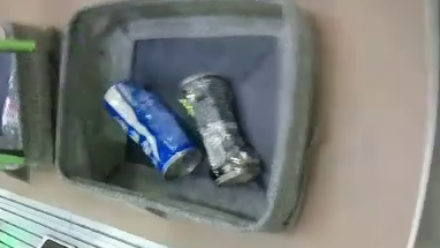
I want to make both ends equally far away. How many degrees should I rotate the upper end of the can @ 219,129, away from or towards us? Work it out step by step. Ends: upper 197,73; lower 238,185
Axis, lower to upper (right, down, forward): [-0.33, -0.90, 0.28]
Result: Turn it 16° towards us.
